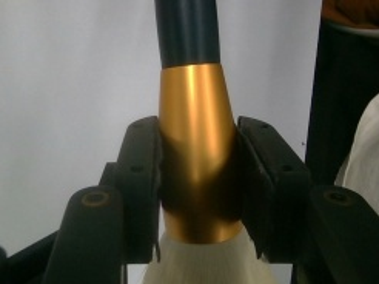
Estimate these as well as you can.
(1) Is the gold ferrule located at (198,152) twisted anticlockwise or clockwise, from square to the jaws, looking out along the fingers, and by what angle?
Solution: Anticlockwise by 3°
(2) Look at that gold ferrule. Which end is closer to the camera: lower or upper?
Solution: The upper end
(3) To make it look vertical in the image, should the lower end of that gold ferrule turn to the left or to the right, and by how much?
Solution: Turn it to the left by 3°
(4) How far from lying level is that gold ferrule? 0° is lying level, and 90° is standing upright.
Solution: 19°
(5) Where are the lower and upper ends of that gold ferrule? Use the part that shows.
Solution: (203,242) and (194,66)
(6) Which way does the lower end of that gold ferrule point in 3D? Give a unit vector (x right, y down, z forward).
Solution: [0.05, 0.99, 0.14]
